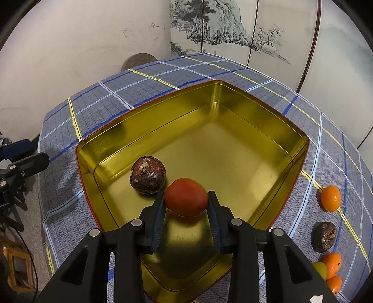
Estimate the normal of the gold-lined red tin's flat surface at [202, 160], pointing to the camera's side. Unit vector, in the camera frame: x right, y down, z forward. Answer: (0.02, -0.61, -0.79)
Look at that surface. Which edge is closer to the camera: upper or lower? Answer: lower
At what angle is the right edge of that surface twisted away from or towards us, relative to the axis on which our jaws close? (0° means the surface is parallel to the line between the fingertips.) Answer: 0°
